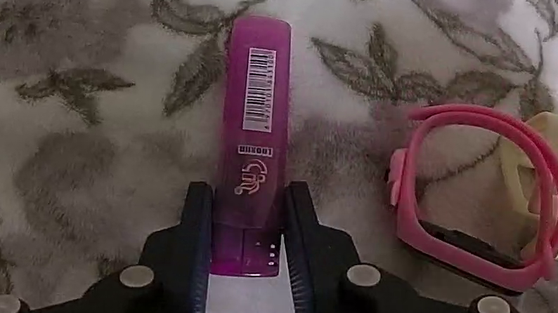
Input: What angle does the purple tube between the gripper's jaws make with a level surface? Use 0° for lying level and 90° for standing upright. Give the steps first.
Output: Ends: upper (x=258, y=16); lower (x=245, y=276)
Axis, lower to upper (right, down, forward): x=0.03, y=-0.98, z=0.20
Up: x=0.16, y=-0.18, z=-0.97
Result: 1 degree
